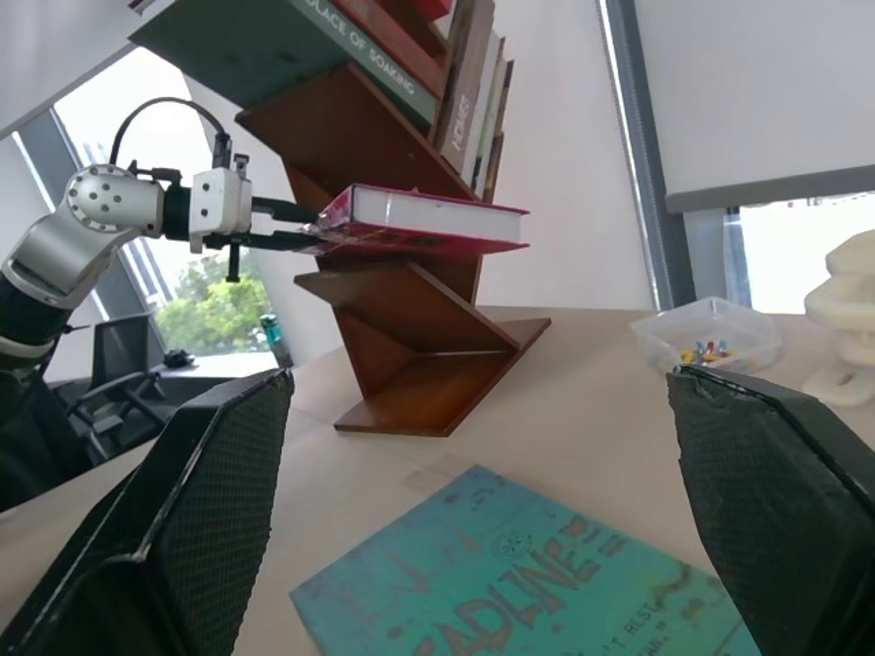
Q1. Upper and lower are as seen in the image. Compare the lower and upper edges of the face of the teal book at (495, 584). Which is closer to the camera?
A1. the lower edge

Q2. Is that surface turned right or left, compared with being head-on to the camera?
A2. left

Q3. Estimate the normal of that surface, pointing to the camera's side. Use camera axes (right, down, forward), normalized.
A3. (-0.26, -0.91, -0.33)

